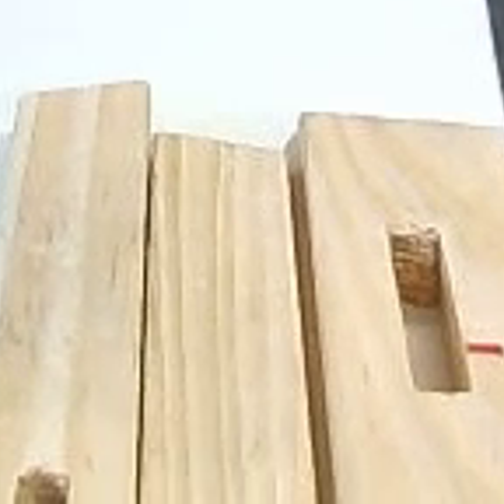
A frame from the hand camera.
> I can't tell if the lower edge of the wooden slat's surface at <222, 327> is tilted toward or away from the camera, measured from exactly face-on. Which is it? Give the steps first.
Normal (right, down, forward): (0.07, -0.53, -0.85)
Result: toward
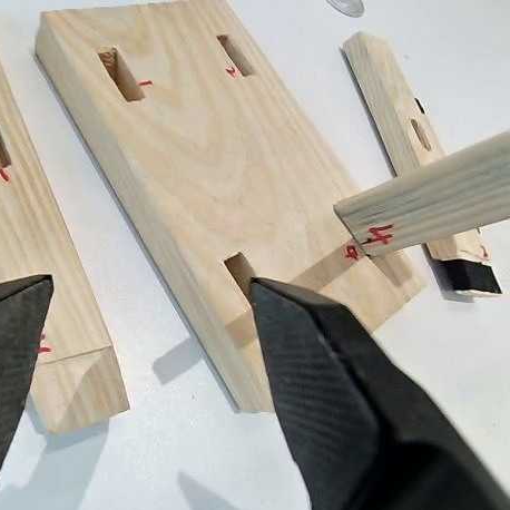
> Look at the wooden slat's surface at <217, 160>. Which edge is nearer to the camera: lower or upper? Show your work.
Normal (right, down, forward): (0.53, -0.38, -0.76)
Result: lower
